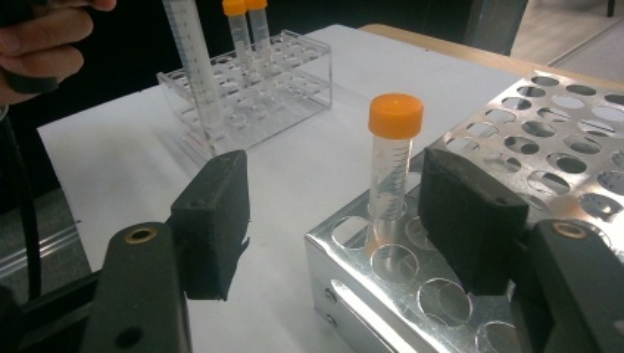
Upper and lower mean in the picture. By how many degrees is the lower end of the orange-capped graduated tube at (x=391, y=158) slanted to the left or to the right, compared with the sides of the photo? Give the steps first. Ends: lower (x=385, y=219); upper (x=397, y=94)
Result: To the left by 6°.
